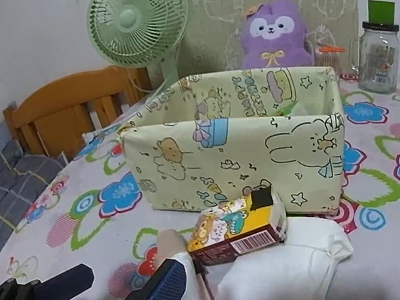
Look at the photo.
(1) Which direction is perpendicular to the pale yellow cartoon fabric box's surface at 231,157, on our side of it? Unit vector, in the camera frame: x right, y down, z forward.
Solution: x=-0.32, y=0.56, z=-0.76
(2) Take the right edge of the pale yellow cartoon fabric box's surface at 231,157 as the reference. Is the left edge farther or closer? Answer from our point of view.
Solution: farther
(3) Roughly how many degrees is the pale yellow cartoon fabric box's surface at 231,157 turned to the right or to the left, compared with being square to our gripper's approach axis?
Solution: 3° to the left
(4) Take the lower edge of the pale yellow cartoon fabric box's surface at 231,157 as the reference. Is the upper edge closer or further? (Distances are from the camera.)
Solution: closer
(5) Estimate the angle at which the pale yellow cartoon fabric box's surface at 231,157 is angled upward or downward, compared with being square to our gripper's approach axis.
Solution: 27° downward
